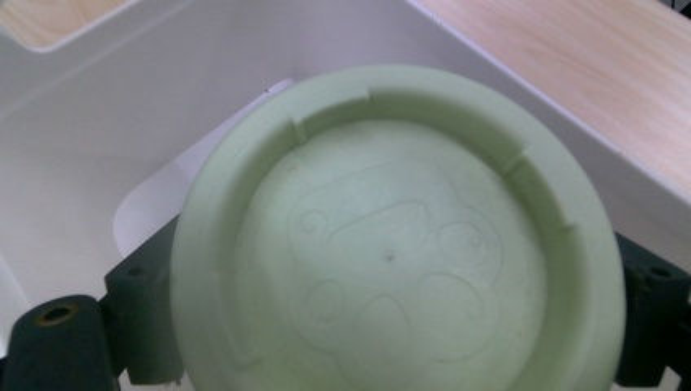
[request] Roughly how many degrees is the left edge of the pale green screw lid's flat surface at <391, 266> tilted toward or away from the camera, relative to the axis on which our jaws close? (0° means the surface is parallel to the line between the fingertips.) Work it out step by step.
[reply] Normal (right, down, forward): x=0.01, y=-0.32, z=-0.95
Line between the fingertips: x=1.00, y=0.01, z=0.01
Result: 0 deg
